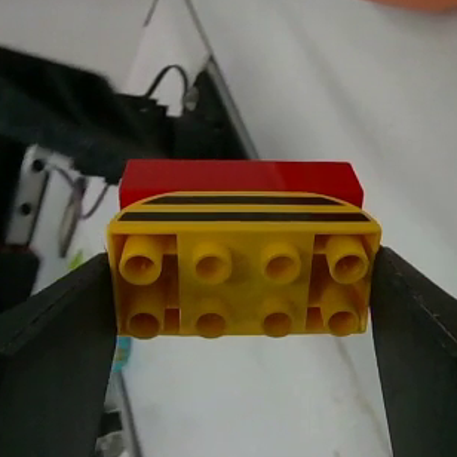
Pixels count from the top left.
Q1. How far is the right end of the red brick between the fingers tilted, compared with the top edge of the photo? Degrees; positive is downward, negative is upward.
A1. 1

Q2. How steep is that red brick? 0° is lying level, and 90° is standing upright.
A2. 59°

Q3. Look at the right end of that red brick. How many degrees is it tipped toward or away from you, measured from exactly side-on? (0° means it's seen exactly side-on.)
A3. Toward by 1°

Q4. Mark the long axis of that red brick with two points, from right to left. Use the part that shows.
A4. column 363, row 180 and column 119, row 176

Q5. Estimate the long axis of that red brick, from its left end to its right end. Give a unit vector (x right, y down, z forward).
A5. (1.00, 0.02, -0.04)

